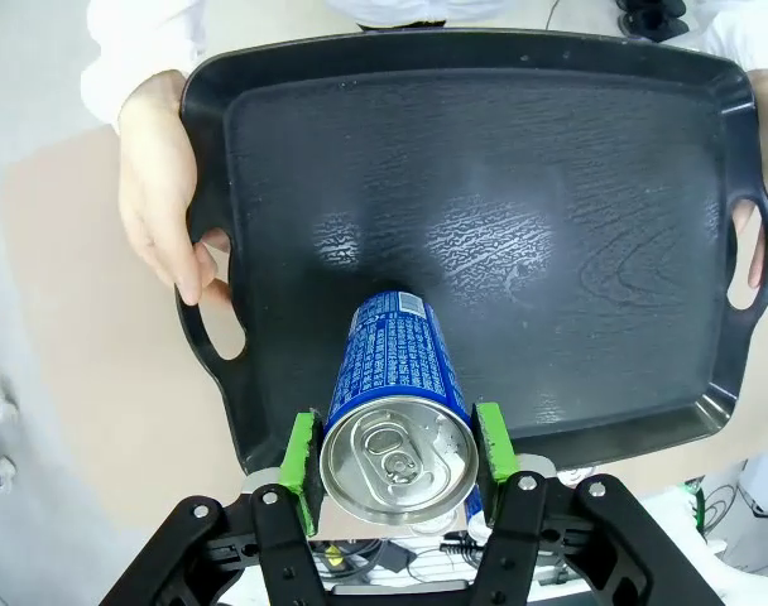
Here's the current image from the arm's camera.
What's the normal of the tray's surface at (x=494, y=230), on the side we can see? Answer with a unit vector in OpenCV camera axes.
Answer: (-0.02, 0.29, -0.96)
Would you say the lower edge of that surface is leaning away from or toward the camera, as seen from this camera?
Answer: Away
